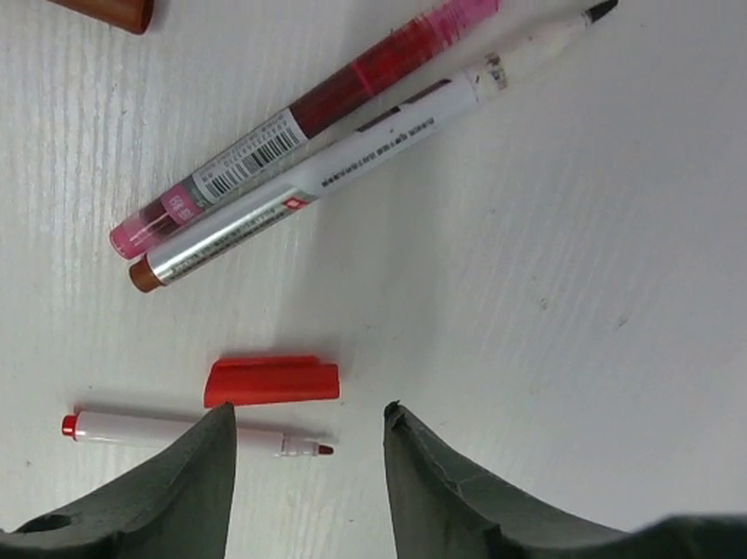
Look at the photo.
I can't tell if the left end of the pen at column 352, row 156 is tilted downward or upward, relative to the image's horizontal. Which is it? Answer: Down
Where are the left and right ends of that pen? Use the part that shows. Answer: column 134, row 284 and column 617, row 3
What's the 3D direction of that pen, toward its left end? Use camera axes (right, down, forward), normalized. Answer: [-0.88, 0.47, 0.06]
